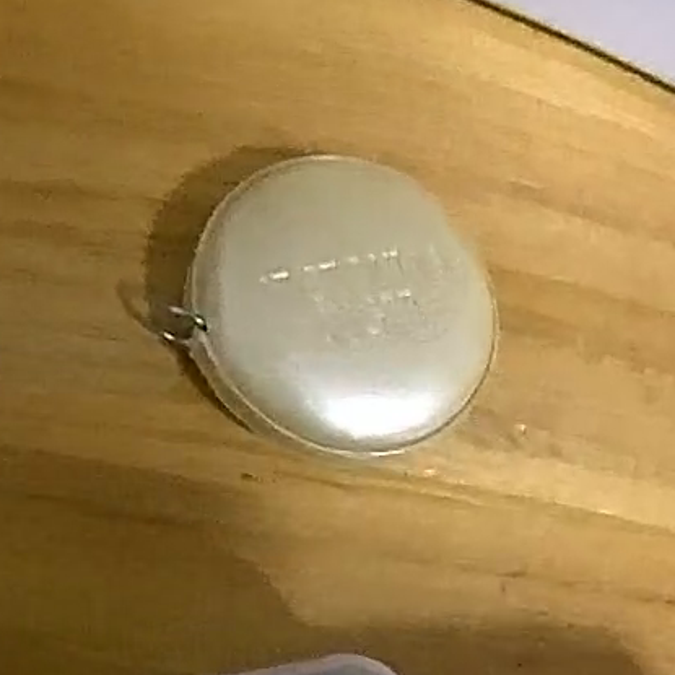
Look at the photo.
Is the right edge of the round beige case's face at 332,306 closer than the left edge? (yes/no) no
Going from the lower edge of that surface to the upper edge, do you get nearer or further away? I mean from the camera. further away
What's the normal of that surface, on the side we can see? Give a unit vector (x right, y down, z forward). x=0.30, y=-0.25, z=-0.92
